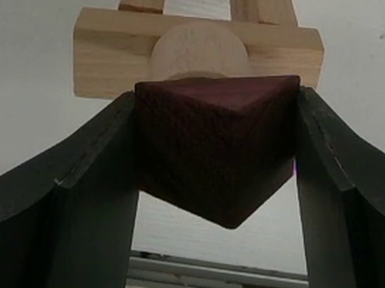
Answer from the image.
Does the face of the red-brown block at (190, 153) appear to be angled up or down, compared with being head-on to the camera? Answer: Down.
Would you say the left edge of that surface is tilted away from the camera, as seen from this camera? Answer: Yes.
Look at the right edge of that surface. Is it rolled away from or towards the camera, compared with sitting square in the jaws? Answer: Towards.
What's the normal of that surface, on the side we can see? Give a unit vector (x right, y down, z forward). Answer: (-0.50, 0.31, -0.81)
